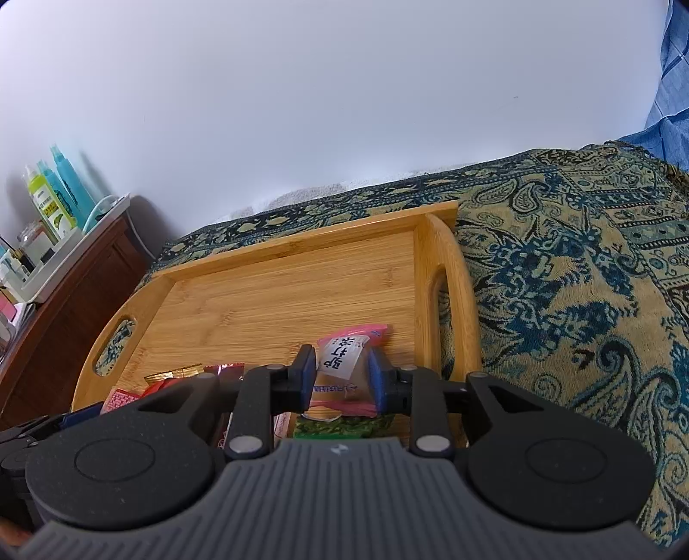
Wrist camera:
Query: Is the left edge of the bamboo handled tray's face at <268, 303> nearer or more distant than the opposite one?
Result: More distant.
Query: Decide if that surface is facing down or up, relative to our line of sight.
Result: Up.
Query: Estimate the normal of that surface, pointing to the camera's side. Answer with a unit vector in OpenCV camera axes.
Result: [-0.34, -0.70, -0.63]
